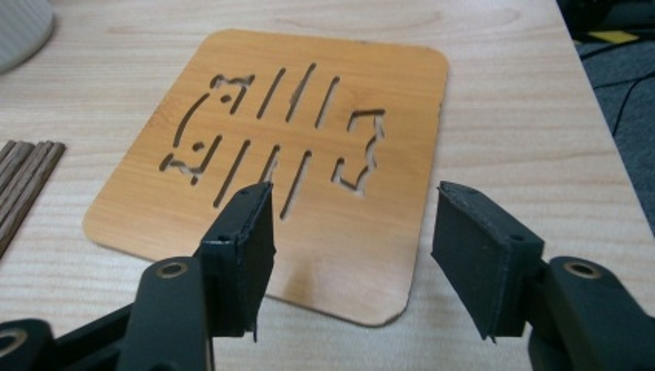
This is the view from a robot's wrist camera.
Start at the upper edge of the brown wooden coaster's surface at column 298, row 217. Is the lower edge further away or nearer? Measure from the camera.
nearer
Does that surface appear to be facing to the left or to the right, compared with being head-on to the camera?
to the left
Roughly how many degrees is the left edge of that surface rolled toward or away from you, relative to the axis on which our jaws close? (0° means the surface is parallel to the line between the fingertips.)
7° away from me
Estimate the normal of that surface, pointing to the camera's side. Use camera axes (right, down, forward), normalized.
x=-0.11, y=-0.49, z=-0.86
